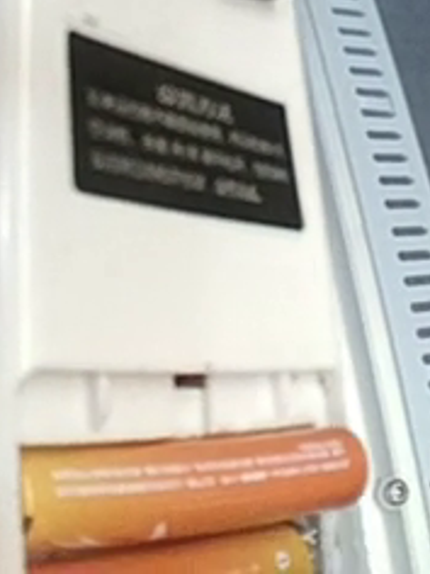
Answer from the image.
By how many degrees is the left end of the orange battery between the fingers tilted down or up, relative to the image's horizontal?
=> Down by 7°.
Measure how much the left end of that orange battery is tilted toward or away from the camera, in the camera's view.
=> Toward the camera by 37°.
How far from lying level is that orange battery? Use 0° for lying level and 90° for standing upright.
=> 16°.
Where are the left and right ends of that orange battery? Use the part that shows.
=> (22,505) and (366,461)
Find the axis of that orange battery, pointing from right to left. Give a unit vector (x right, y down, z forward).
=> (-0.79, -0.03, -0.61)
